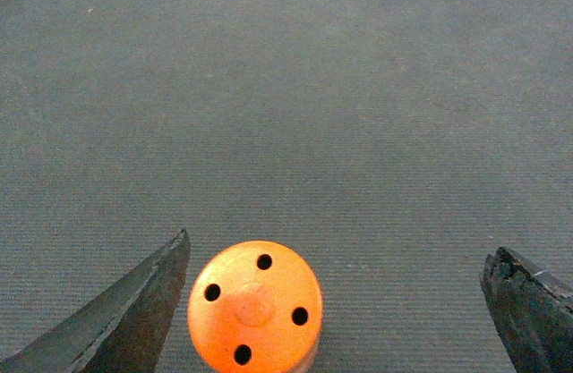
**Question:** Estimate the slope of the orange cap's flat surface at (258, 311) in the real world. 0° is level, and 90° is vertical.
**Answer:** 4 degrees

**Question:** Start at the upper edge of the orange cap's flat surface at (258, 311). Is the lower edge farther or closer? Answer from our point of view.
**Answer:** closer

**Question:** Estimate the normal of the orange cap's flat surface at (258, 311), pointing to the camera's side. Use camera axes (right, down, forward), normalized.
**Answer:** (0.02, -0.58, -0.82)

